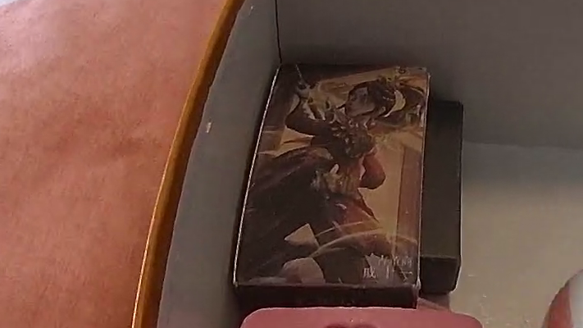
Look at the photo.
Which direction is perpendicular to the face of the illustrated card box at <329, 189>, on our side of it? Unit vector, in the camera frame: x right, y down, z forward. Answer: x=-0.11, y=-0.58, z=-0.81
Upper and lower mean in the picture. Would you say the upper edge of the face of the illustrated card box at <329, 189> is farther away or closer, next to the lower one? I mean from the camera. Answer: Farther away.
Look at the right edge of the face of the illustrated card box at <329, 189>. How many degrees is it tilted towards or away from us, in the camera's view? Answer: Towards by 4 degrees.
